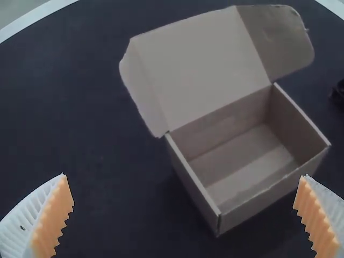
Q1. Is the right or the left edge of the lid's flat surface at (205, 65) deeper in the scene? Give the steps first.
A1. Normal (right, down, forward): (0.22, 0.04, -0.97)
Result: the right edge

